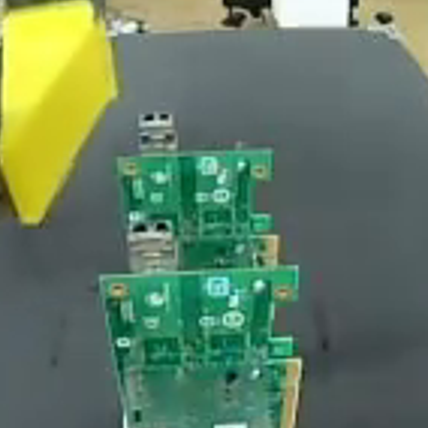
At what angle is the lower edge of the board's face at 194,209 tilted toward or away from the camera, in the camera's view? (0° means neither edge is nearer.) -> away by 34 degrees
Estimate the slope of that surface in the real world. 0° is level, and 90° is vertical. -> 89 degrees
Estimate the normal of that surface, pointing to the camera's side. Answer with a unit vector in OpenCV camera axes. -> x=0.03, y=0.57, z=-0.82
